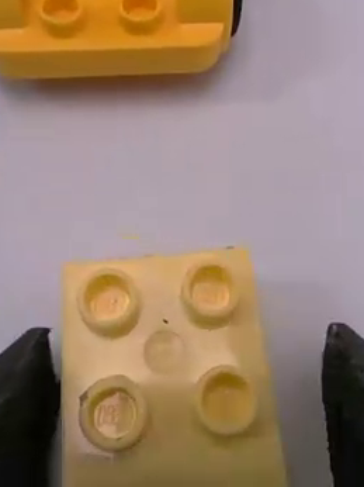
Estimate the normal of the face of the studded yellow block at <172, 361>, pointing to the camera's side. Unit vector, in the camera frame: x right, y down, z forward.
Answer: [0.05, -0.35, -0.94]
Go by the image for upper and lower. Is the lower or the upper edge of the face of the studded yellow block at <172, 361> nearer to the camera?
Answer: lower
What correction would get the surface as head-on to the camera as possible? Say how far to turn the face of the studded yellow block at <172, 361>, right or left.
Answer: turn it left by 2 degrees
